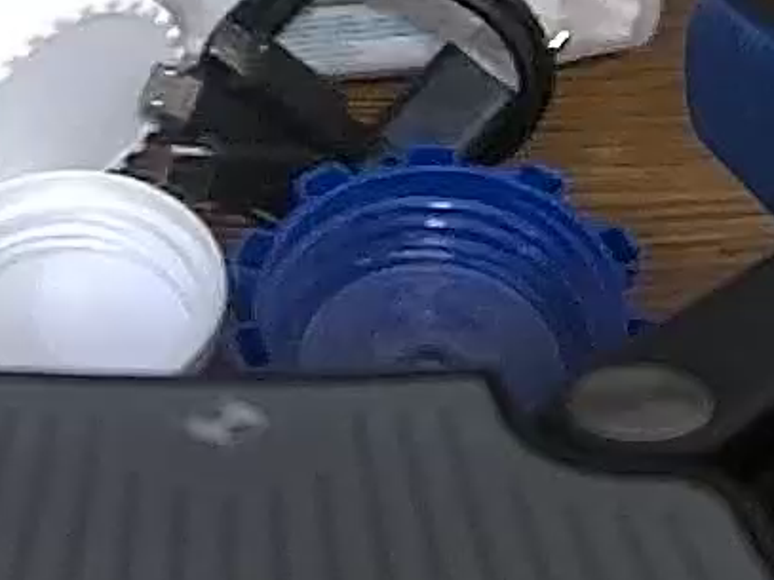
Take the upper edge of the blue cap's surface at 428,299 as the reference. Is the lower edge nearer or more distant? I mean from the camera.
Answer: Nearer
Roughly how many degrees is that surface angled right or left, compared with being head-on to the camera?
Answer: Right by 3°
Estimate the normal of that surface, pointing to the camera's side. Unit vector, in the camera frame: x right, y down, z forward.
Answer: (0.02, -0.60, -0.80)
